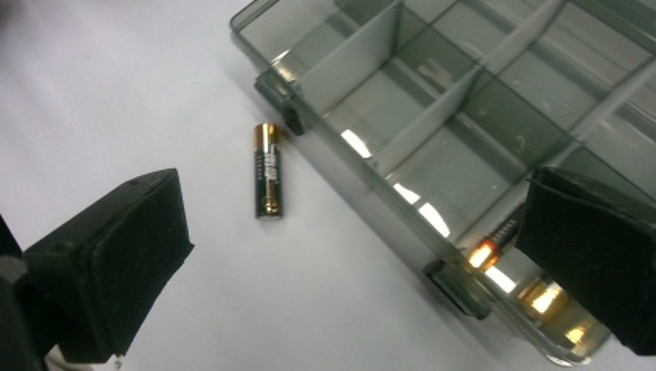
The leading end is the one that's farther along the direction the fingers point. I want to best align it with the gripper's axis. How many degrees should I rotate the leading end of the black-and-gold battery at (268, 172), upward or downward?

Turn it 59° downward

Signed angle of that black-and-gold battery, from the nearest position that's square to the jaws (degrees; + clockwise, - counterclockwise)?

-5

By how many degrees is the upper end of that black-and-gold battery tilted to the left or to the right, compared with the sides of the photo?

2° to the left

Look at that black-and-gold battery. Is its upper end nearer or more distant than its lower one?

More distant

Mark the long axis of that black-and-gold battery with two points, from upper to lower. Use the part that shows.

(266, 124) and (270, 219)

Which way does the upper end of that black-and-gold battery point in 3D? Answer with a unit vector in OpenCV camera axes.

[-0.08, -0.97, 0.23]

